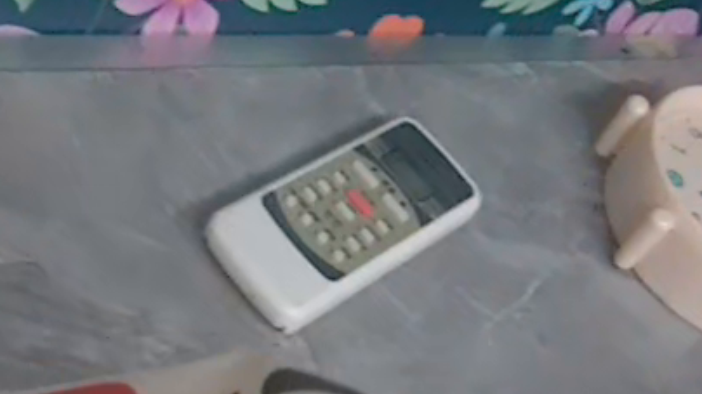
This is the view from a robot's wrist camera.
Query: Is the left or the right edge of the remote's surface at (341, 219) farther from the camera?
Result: The right edge.
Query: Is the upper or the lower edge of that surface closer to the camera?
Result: The lower edge.
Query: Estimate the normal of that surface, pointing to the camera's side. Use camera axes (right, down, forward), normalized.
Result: x=0.41, y=-0.63, z=-0.66
